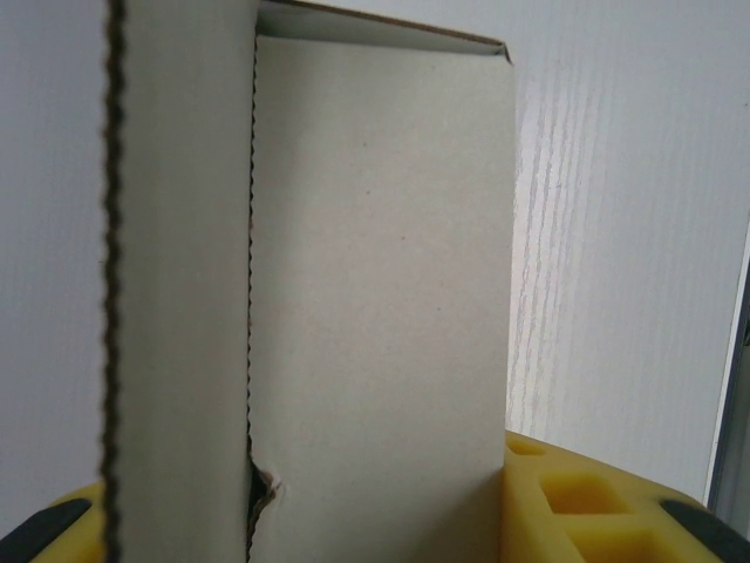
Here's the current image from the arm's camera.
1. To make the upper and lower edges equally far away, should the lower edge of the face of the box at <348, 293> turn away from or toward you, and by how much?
Turn it 3° toward me
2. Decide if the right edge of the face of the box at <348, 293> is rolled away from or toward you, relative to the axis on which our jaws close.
Away
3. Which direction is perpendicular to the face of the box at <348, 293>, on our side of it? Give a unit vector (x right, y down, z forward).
(0.14, 0.02, -0.99)
